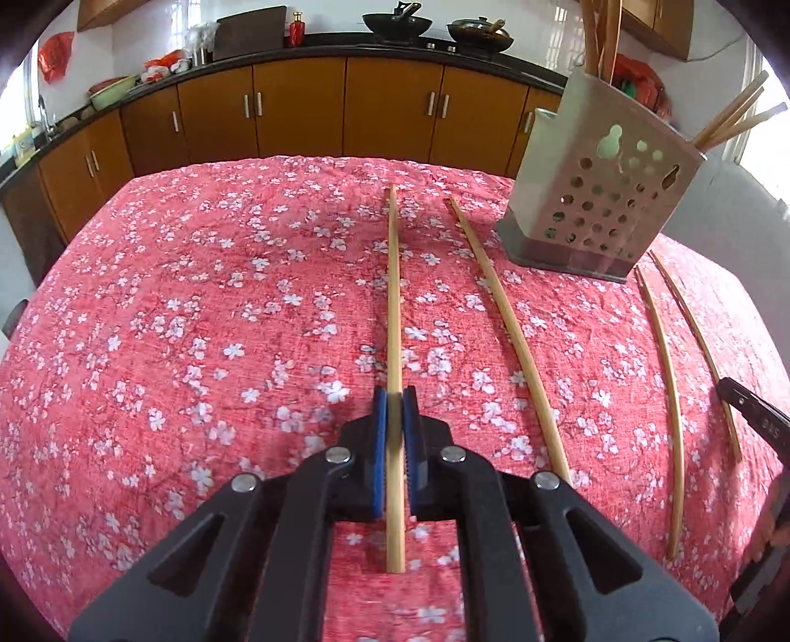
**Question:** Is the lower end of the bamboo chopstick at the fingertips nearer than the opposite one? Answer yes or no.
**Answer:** Yes.

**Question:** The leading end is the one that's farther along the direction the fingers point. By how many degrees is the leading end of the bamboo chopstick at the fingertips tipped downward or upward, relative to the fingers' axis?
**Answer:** Up by 37°.

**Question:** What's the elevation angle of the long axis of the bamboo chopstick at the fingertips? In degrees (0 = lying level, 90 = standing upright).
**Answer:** 0°.

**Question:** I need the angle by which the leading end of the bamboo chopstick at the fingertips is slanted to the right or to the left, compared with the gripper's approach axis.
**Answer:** 0°.

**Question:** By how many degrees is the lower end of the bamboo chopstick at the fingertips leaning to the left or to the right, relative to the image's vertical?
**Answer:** 0°.

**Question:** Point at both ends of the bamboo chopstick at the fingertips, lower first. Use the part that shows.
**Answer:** (x=396, y=573) and (x=392, y=184)

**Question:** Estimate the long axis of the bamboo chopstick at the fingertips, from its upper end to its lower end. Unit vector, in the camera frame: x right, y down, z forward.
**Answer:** (0.01, 0.79, -0.62)

